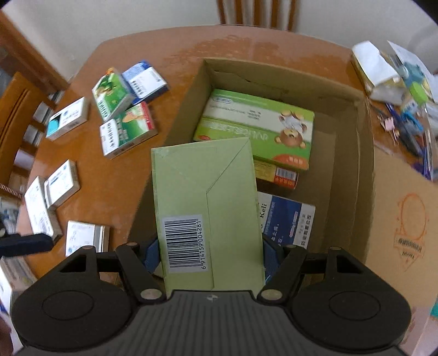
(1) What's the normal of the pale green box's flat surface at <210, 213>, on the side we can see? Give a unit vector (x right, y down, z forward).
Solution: (0.05, -0.15, -0.99)
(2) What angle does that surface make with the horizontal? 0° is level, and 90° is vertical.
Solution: 13°
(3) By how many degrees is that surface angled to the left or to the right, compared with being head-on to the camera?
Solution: 0°
